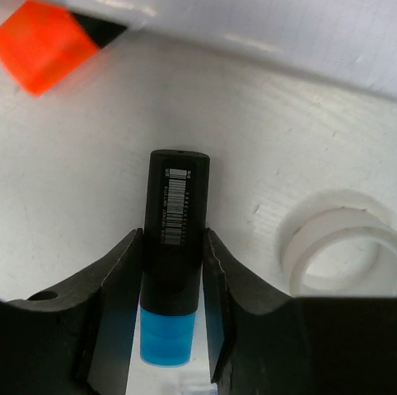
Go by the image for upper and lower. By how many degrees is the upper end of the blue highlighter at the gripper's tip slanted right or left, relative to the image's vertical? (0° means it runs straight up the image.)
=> Right by 6°
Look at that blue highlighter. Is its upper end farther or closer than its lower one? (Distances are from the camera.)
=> Closer
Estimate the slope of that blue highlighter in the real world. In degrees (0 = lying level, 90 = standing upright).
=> 5°
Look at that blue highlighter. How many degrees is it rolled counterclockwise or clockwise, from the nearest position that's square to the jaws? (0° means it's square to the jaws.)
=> Clockwise by 7°
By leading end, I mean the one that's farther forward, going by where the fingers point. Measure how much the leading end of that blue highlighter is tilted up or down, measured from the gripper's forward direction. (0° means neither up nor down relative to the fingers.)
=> Up by 56°
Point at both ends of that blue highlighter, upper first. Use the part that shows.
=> (x=183, y=151) and (x=162, y=366)
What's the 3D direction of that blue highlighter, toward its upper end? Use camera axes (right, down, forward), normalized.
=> (0.11, -0.96, -0.27)
